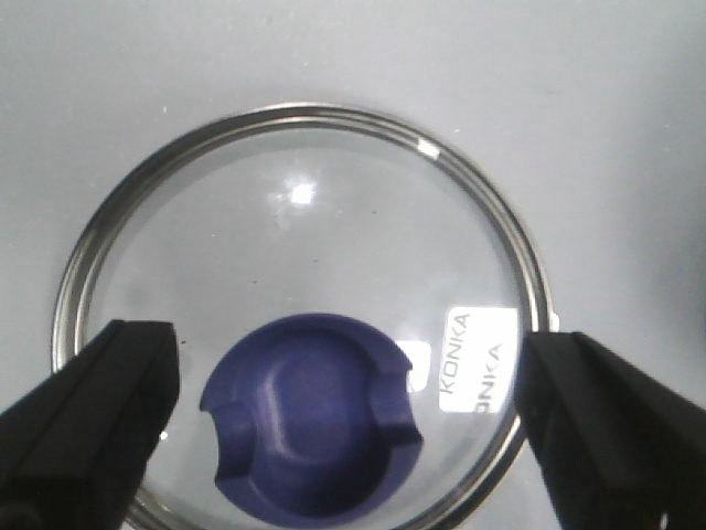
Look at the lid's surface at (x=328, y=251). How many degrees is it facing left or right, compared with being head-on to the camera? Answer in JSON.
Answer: {"direction": "right", "degrees": 4}
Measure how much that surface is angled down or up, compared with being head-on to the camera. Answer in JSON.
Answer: {"direction": "down", "degrees": 11}
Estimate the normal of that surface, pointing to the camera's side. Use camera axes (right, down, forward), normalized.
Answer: [0.11, 0.22, -0.97]
